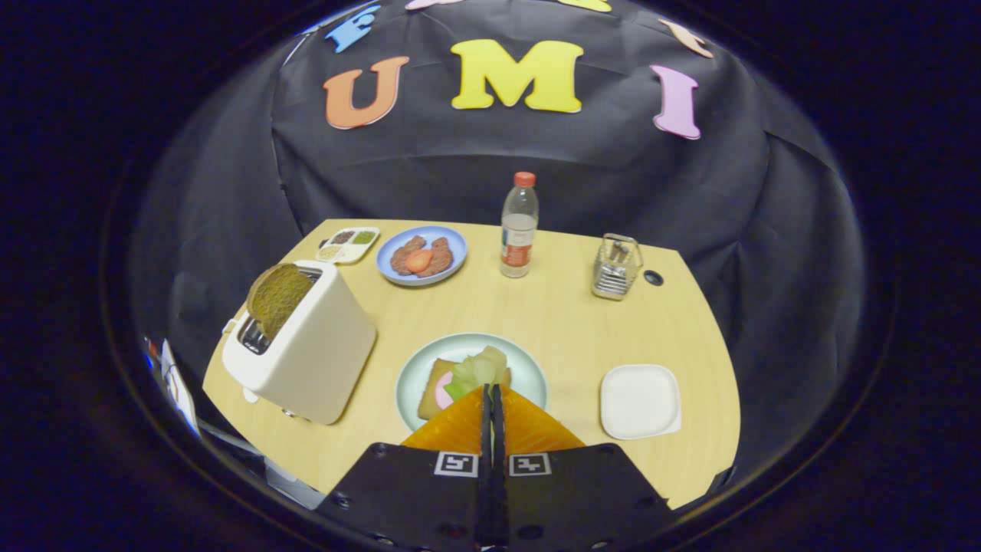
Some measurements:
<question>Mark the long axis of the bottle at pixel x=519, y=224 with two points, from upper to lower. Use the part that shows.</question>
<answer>x=526, y=172 and x=511, y=277</answer>
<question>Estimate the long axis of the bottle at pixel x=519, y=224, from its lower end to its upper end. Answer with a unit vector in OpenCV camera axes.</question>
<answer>[0.06, -0.80, -0.60]</answer>
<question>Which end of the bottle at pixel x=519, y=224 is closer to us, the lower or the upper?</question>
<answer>Upper</answer>
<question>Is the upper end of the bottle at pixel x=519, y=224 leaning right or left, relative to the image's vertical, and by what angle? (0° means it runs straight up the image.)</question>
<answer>Right by 8°</answer>
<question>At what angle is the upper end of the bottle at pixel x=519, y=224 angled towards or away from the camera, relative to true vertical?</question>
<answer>Away by 5°</answer>
